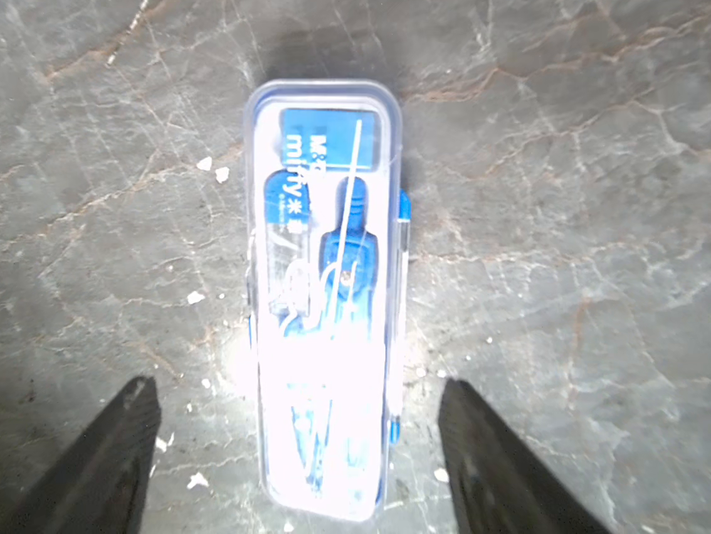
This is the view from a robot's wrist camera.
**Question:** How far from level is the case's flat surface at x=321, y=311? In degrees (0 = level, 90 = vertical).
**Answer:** 1 deg

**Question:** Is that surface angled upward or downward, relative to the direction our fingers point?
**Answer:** up

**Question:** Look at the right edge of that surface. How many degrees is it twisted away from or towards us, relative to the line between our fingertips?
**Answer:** 11 deg towards

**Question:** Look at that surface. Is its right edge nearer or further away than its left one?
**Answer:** nearer

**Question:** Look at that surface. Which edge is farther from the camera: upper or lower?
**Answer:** lower

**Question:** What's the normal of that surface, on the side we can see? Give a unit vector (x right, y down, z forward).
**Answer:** x=-0.09, y=0.46, z=-0.88

